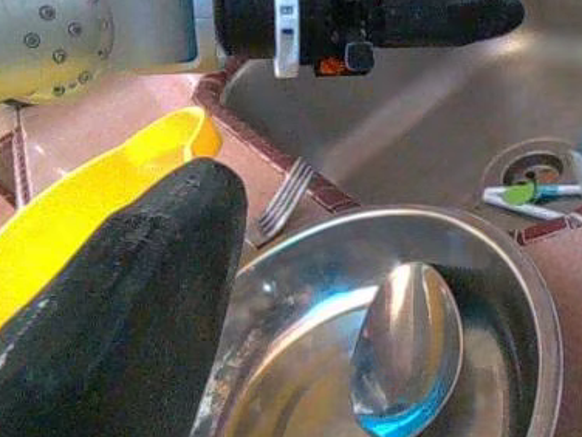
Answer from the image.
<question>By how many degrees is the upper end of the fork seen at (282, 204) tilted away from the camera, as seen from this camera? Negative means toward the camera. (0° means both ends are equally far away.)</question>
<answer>18</answer>
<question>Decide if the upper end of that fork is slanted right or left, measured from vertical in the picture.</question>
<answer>right</answer>
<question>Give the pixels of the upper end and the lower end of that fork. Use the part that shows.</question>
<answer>(309, 163) and (254, 246)</answer>
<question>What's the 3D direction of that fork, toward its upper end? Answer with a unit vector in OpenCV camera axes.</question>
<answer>(0.51, -0.81, 0.29)</answer>
